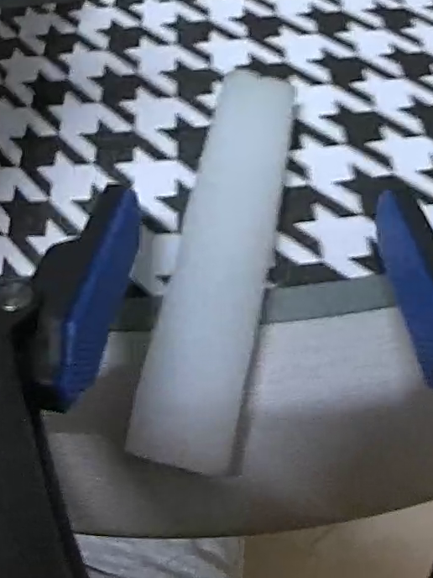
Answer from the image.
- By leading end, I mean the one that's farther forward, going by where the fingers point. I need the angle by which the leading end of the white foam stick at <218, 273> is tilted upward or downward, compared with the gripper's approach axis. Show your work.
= Ends: upper <262, 74>; lower <174, 467>
Axis, lower to upper (right, down, forward): x=0.21, y=-0.95, z=0.24
Fingers: x=0.07, y=-0.64, z=0.76
Result: up by 35°
